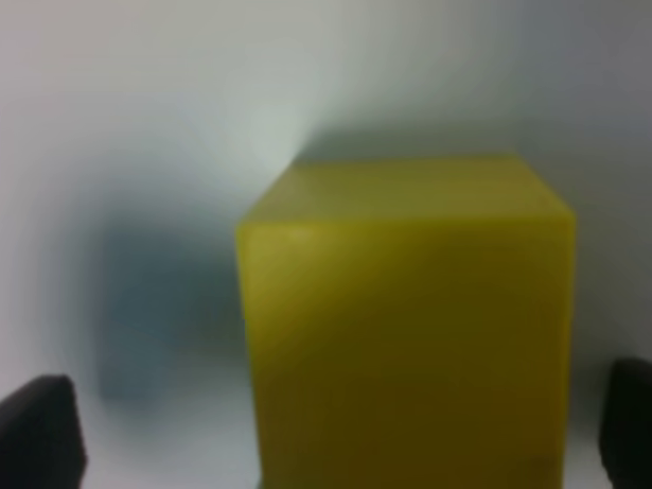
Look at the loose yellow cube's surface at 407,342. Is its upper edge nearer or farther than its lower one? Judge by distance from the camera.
Nearer.
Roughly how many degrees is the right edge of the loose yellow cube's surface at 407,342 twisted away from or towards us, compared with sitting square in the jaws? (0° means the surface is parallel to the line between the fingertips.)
8° towards.
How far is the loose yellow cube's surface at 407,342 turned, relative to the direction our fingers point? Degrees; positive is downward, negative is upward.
-8
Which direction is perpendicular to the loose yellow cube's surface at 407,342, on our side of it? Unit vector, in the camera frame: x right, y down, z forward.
x=-0.10, y=0.27, z=-0.96
